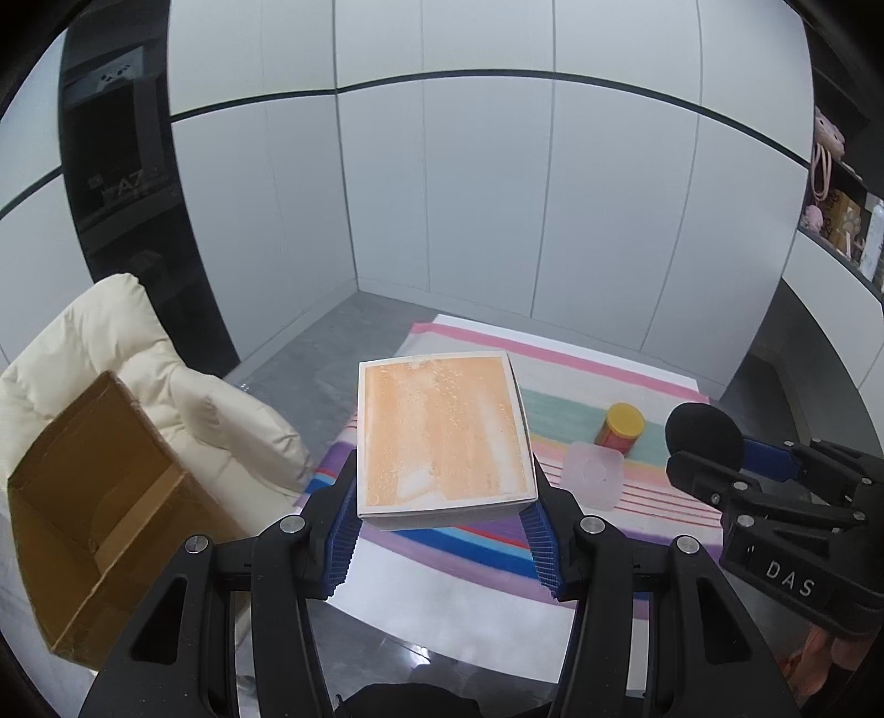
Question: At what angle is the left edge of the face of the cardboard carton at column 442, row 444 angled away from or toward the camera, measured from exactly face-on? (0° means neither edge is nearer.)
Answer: 1° toward

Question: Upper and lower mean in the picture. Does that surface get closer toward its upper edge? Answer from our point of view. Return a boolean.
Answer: False

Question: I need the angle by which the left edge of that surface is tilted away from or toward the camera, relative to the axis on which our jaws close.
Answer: 0°

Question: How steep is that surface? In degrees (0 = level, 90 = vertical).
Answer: 18°

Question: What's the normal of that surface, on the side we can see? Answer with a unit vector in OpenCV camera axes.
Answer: x=0.02, y=-0.53, z=-0.85

